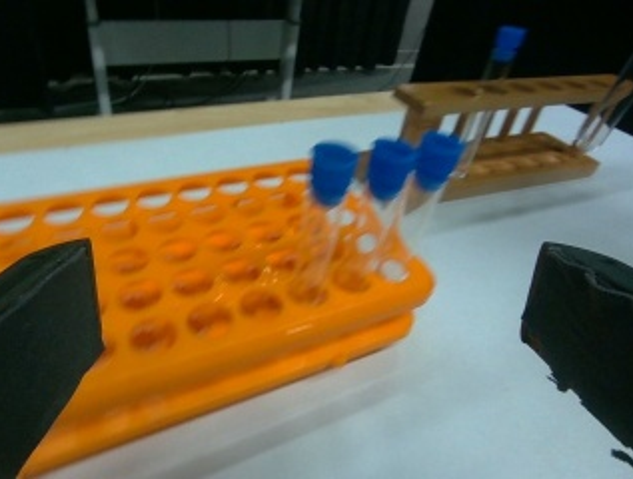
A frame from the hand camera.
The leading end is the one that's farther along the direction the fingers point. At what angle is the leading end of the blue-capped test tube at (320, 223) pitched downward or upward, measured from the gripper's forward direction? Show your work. Ends: lower (306, 303); upper (335, 142)
Axis, upper to lower (right, down, forward): x=-0.13, y=0.73, z=0.67
Fingers: x=-0.10, y=-0.30, z=0.95
Result: 64 deg downward.
